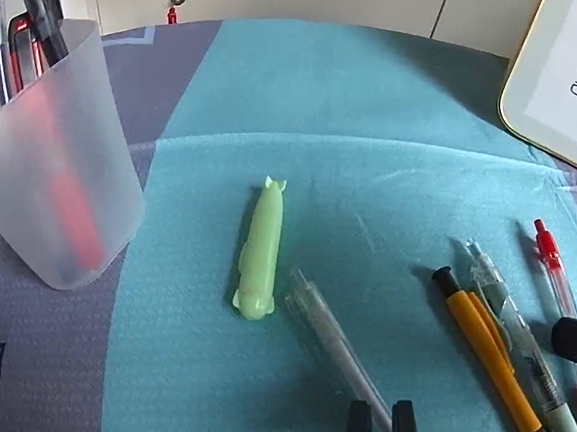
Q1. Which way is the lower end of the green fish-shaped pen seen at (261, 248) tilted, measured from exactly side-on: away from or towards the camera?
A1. towards

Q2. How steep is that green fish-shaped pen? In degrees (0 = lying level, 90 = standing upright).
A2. 2 degrees

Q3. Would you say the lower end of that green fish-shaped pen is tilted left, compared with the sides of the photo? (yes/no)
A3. yes

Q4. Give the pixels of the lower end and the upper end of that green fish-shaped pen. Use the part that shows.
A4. (249, 320) and (275, 176)

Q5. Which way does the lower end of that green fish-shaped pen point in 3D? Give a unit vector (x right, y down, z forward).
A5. (-0.12, 0.79, -0.60)

